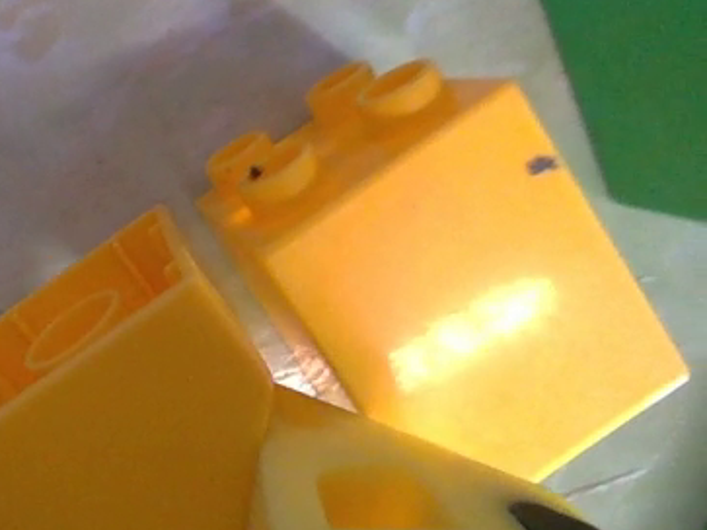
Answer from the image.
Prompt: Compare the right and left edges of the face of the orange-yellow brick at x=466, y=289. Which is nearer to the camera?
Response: left

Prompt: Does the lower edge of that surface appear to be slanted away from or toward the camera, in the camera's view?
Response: away

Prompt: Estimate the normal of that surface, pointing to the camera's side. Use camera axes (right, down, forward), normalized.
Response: [0.38, 0.23, -0.89]

